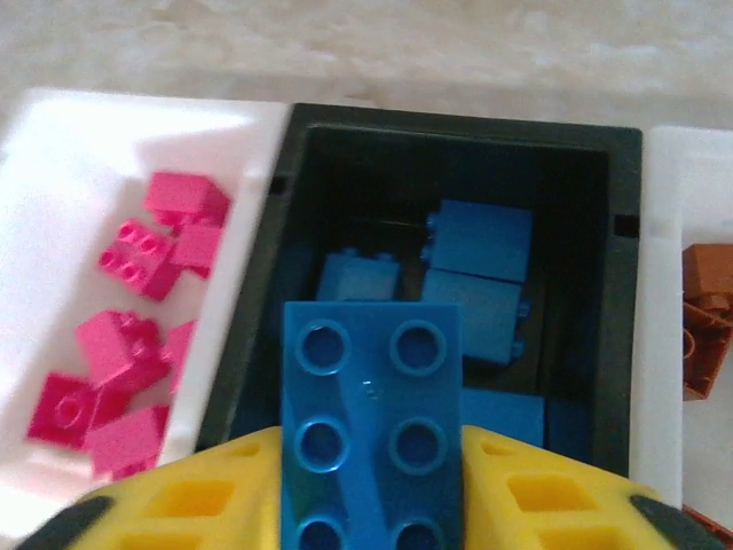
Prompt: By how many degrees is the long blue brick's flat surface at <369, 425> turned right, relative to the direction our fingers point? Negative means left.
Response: -3

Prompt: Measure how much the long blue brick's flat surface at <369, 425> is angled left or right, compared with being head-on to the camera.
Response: 2 deg left

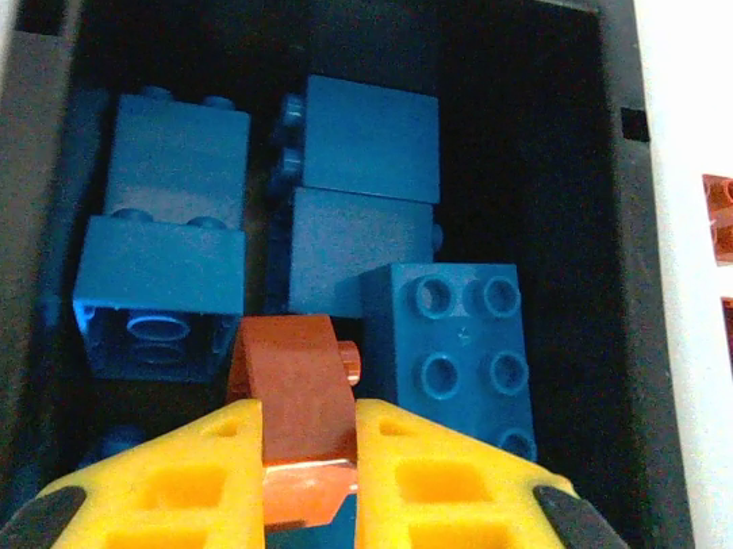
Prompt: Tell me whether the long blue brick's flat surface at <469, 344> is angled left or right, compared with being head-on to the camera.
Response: right

